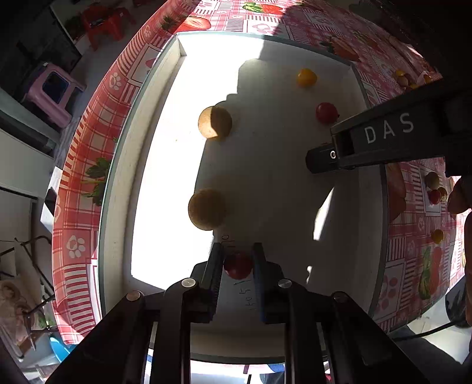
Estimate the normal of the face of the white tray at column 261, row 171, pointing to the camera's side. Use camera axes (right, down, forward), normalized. (0.03, -0.21, -0.98)
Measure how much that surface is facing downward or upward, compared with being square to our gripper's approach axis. Upward by 25 deg
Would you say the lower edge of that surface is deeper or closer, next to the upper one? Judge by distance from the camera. Closer
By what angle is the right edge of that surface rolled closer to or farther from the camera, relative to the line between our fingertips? Farther from the camera by 2 deg
